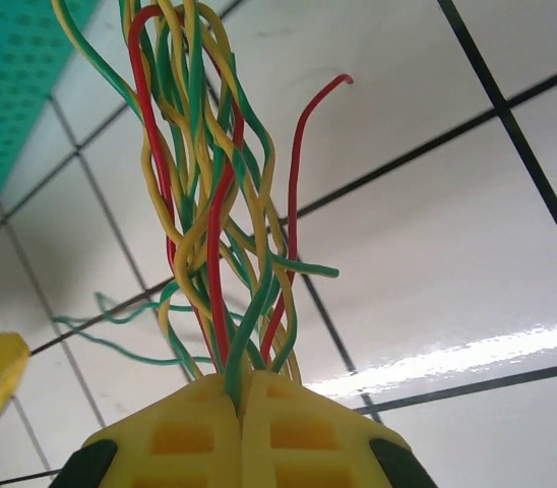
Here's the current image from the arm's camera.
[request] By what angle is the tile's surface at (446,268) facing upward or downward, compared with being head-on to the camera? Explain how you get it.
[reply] Normal (right, down, forward): [-0.37, 0.19, -0.91]
Result: 14 degrees down.
